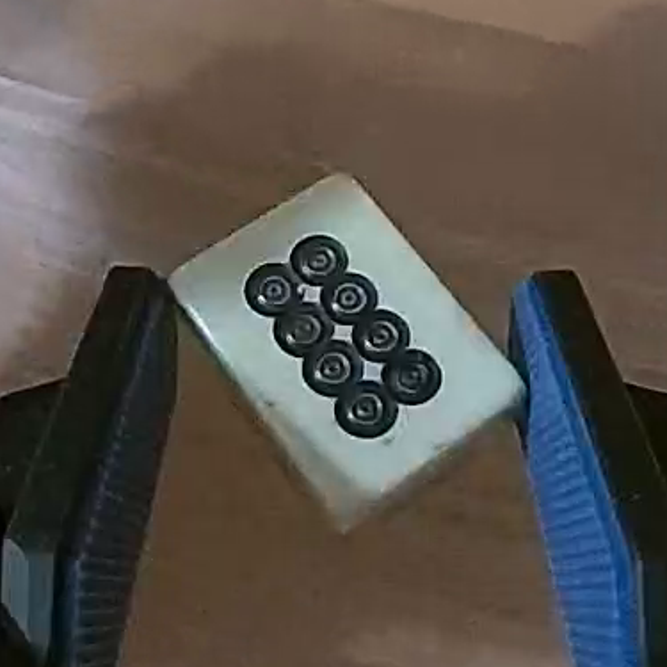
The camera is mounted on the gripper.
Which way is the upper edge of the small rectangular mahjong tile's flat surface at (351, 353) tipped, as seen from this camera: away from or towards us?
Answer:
away
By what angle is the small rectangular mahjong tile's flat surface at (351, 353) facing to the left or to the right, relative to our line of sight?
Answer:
left by 5°
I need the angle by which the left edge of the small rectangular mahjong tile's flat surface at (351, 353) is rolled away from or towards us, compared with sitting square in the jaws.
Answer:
away by 6°
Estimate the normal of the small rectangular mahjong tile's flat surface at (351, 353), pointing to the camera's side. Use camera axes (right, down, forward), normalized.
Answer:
[-0.09, -0.33, -0.94]
